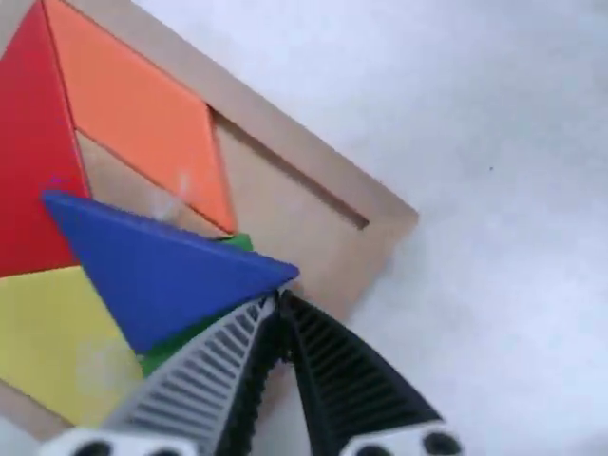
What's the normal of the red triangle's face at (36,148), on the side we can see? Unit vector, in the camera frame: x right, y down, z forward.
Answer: [-0.01, 0.19, -0.98]
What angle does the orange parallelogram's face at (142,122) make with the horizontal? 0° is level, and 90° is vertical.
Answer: 3°
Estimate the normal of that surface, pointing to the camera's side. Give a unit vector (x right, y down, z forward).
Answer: [-0.01, 0.21, -0.98]
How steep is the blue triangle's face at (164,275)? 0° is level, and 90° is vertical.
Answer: 4°
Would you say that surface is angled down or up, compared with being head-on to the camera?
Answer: down
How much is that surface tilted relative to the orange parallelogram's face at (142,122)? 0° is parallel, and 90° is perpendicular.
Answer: 4°
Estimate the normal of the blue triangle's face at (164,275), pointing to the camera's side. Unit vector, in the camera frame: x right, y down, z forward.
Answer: [-0.04, 0.27, -0.96]
